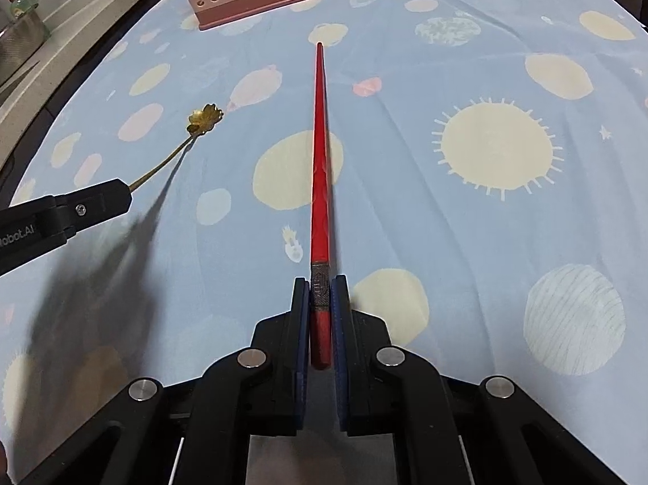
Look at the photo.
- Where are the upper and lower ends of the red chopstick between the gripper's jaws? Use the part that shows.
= <319, 42> and <321, 368>
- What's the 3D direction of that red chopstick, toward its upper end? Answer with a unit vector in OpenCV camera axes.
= (-0.01, -0.81, 0.59)
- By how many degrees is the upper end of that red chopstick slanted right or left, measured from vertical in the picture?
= 0 degrees
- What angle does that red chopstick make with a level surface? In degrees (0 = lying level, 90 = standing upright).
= 7 degrees
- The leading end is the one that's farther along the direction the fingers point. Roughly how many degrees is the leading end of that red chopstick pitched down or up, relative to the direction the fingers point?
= 33 degrees up
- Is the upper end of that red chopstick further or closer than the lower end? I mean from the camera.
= Further
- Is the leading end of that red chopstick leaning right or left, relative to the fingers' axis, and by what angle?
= 0 degrees
